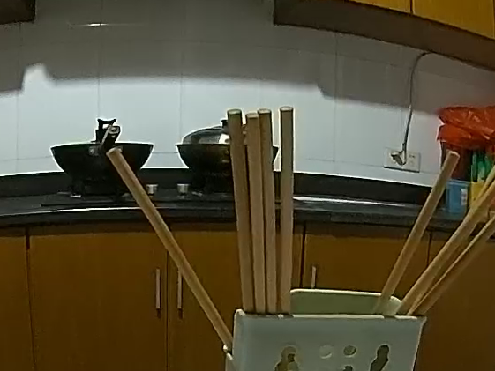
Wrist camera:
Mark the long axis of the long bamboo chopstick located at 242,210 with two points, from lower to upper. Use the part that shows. 248,312 and 235,109
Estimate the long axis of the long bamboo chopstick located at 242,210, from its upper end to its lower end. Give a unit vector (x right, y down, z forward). (0.05, 0.92, 0.39)
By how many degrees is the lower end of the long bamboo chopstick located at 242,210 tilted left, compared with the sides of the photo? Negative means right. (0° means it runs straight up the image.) -4
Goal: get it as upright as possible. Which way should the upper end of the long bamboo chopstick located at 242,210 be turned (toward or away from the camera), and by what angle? turn it 23 deg away from the camera
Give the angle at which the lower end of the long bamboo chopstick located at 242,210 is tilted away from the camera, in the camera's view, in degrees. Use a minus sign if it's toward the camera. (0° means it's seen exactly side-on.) 27
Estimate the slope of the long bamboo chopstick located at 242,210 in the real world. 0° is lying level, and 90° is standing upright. 67 deg
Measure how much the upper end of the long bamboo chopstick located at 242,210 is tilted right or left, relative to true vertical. 6 deg left
